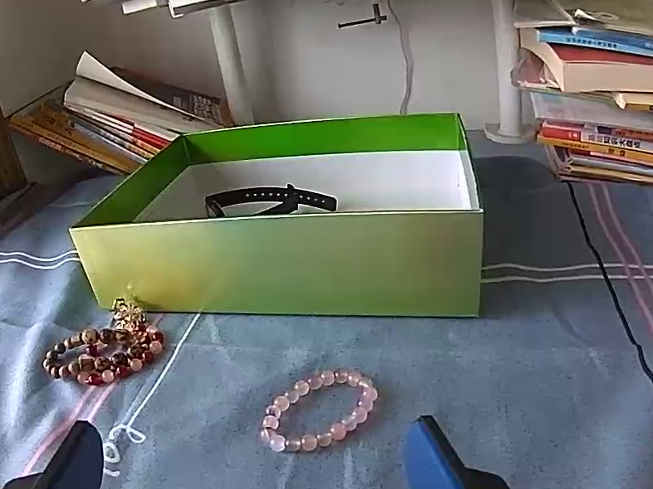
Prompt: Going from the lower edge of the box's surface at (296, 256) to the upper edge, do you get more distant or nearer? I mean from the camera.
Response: nearer

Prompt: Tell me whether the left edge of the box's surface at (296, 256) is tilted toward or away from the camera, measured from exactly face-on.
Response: away from the camera

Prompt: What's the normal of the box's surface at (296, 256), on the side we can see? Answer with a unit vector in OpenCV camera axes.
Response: (-0.17, 0.51, -0.84)

